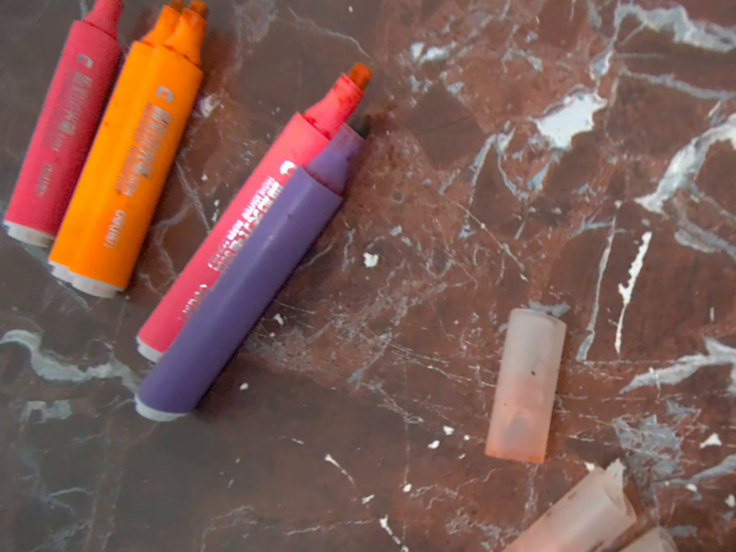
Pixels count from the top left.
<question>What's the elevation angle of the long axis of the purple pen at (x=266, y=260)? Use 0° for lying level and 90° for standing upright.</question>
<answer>1 deg</answer>
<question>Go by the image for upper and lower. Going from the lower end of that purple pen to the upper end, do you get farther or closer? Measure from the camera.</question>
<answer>closer</answer>
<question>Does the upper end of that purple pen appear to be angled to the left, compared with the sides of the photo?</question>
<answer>no</answer>
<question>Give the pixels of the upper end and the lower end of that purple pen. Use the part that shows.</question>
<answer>(x=366, y=117) and (x=154, y=420)</answer>
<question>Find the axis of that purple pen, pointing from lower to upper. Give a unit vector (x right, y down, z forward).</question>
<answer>(0.58, -0.79, -0.19)</answer>
